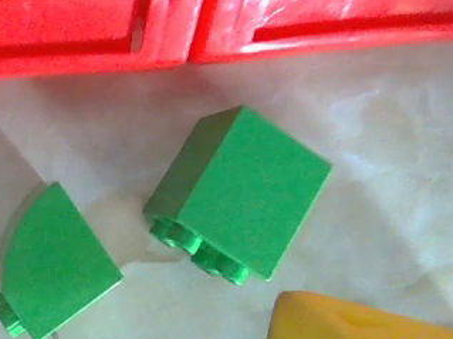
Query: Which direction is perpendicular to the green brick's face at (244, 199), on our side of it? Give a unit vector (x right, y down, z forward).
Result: x=0.41, y=-0.05, z=-0.91
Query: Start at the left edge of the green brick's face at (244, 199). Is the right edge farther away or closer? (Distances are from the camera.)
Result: Farther away.
